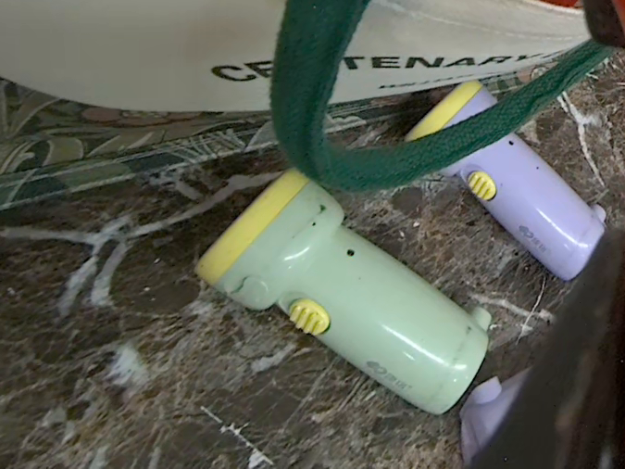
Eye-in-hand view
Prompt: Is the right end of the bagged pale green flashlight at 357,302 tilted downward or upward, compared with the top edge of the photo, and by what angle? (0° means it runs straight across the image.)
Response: 34° downward

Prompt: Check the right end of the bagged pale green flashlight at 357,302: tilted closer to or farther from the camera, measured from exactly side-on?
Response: farther from the camera

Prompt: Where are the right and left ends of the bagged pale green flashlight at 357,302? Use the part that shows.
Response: 472,380 and 236,219

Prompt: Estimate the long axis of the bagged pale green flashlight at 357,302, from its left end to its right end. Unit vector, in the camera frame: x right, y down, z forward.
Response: [0.78, 0.62, 0.09]

